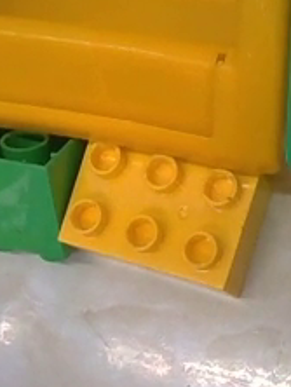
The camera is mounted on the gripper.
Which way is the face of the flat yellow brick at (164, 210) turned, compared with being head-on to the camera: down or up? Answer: Up.
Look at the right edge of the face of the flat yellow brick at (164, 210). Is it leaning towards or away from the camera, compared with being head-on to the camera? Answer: Towards.
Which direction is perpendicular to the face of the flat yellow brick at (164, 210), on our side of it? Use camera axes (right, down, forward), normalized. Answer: (-0.32, -0.24, -0.92)
